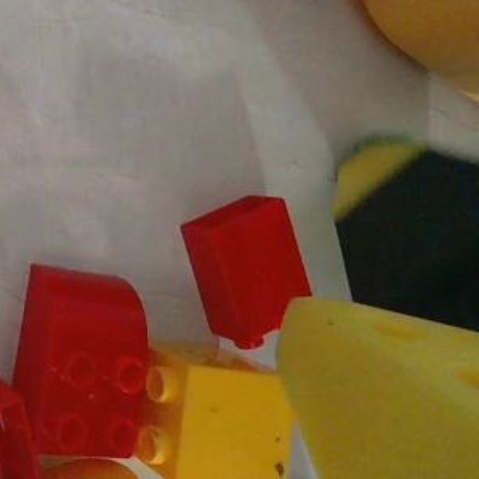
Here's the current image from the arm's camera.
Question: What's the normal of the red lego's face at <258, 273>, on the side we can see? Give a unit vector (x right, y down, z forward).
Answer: [0.63, 0.08, -0.77]

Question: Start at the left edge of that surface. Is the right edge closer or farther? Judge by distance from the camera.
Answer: Farther.

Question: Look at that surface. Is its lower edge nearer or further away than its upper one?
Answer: Further away.

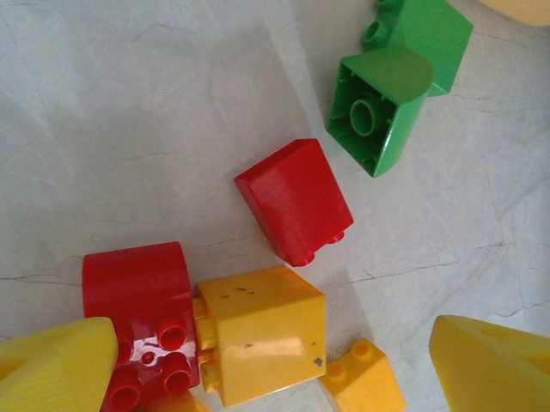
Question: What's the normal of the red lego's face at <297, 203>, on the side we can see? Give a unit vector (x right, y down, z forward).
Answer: [0.39, 0.17, -0.91]

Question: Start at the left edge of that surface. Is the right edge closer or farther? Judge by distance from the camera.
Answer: Farther.

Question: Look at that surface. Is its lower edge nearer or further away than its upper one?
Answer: Further away.

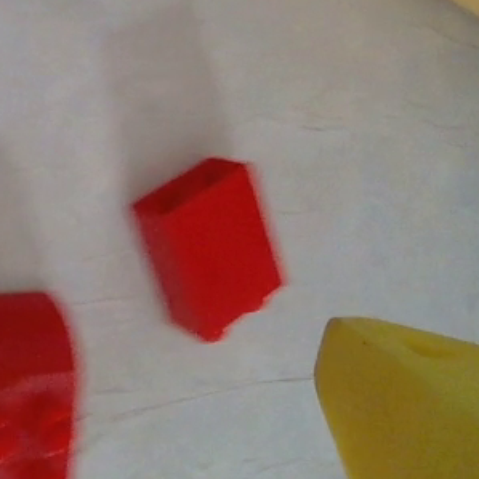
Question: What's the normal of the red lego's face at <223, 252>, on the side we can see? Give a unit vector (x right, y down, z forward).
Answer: [0.66, 0.20, -0.73]

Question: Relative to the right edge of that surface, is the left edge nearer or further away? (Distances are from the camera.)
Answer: Nearer.

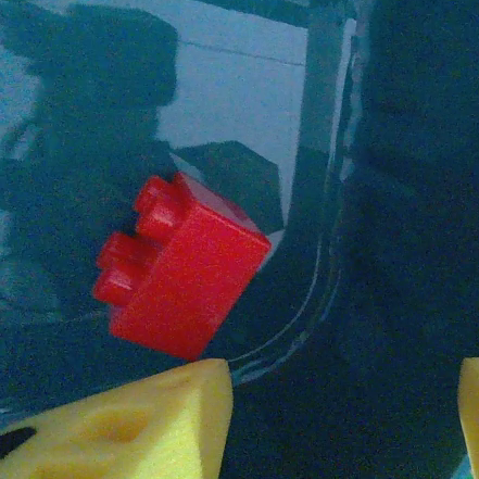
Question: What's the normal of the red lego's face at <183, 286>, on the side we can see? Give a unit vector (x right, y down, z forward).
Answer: [0.19, 0.37, -0.91]

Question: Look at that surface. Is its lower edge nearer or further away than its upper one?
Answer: Further away.

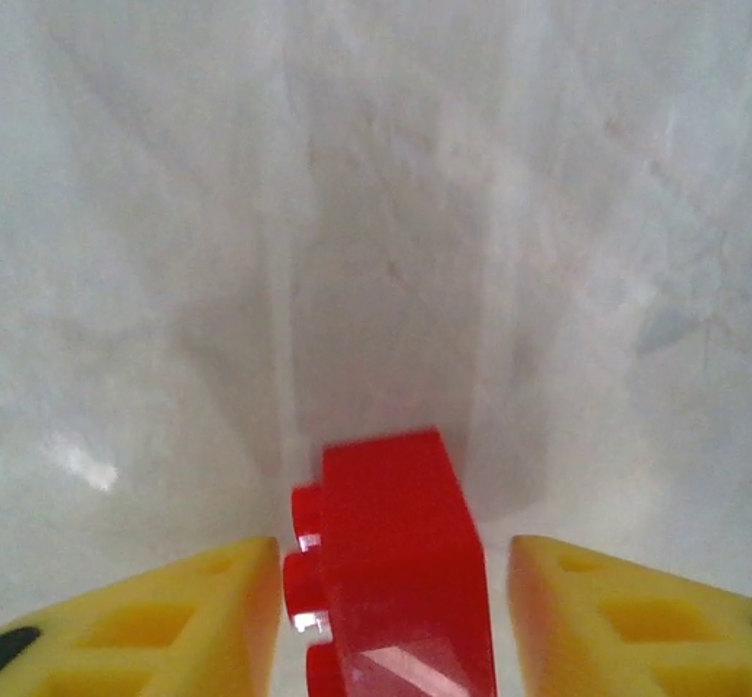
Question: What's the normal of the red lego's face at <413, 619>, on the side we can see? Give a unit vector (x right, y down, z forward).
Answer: [0.05, 0.28, -0.96]

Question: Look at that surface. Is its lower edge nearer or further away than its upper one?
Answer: Further away.

